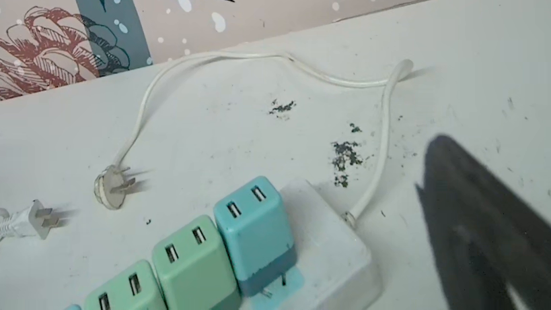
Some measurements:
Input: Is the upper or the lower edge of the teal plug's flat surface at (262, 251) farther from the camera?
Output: lower
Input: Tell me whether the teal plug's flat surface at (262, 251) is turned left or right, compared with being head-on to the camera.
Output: right
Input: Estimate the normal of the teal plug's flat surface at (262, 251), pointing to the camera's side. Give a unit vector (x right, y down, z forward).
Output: [0.51, 0.47, -0.72]
